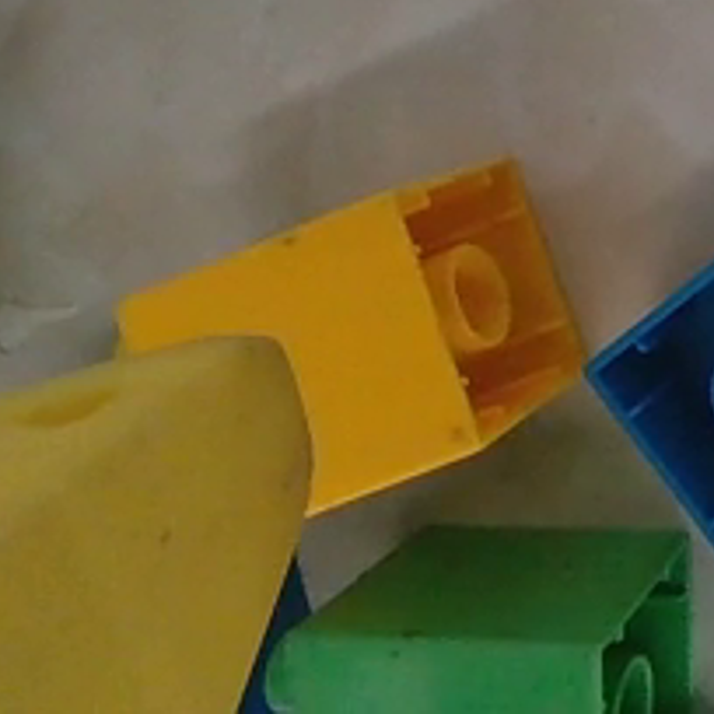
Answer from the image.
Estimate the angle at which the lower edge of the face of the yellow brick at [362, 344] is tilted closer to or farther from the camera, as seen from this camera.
15° farther from the camera
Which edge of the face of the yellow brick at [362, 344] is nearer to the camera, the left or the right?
The right edge
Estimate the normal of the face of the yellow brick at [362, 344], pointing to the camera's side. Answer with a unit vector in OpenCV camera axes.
x=-0.50, y=0.23, z=-0.84
